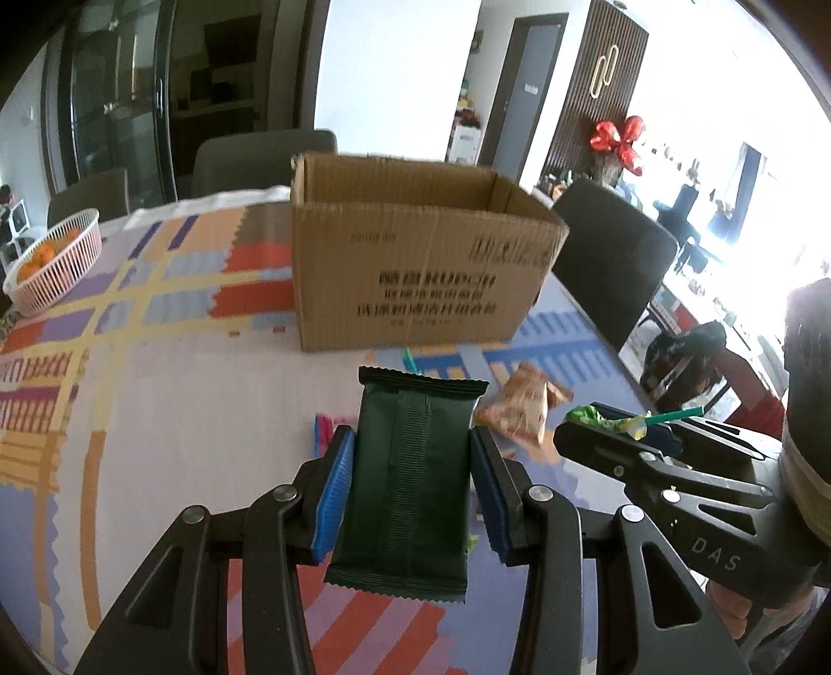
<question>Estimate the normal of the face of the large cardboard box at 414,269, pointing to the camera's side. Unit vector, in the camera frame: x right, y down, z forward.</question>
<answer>(0.22, 0.74, -0.63)</answer>
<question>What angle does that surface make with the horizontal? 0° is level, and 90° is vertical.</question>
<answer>88°</answer>
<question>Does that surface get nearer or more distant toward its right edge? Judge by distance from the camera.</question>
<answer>more distant</answer>
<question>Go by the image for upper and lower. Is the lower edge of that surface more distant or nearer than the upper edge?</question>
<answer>more distant</answer>
